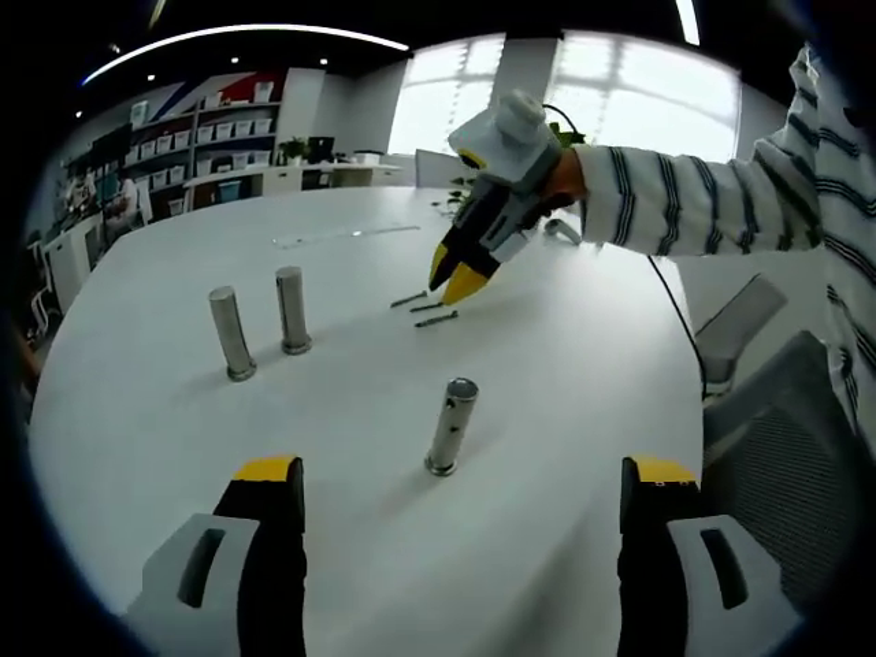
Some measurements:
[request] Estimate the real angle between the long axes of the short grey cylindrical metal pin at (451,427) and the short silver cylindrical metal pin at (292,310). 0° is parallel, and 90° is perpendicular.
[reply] 0°
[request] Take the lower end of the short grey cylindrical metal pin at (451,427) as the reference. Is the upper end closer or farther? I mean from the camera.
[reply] closer
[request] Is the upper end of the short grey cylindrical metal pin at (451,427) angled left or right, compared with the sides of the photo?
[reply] right
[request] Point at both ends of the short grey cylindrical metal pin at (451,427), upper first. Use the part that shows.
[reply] (465,378) and (437,475)
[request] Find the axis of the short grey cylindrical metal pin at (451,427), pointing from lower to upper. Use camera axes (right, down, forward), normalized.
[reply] x=0.15, y=-0.83, z=-0.53
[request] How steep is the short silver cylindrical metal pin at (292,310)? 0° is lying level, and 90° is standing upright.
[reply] 89°
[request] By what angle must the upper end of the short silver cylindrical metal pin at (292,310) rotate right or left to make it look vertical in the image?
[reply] turn it 6° right
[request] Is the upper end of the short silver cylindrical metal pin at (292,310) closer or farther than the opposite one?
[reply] closer
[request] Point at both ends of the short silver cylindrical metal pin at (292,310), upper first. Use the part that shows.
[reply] (288,266) and (298,354)
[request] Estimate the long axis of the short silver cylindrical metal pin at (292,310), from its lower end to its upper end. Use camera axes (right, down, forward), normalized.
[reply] x=0.16, y=-0.83, z=-0.54
